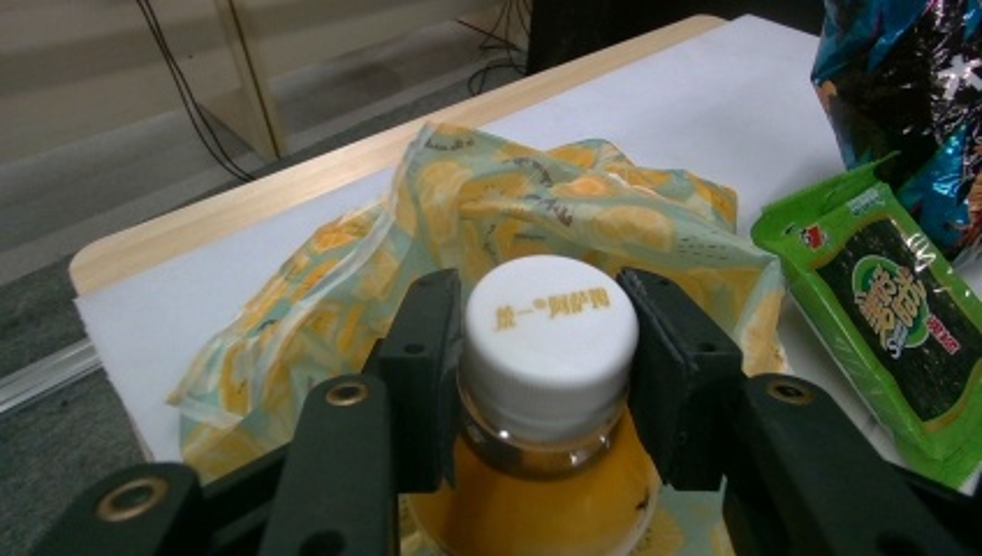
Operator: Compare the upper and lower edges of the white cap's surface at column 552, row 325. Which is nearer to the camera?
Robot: lower
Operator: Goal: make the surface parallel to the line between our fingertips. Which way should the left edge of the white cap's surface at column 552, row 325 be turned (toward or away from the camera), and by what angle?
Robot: turn it away from the camera by 1 degree
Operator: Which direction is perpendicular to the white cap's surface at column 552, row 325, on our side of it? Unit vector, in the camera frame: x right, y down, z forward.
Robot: x=0.01, y=-0.69, z=-0.72
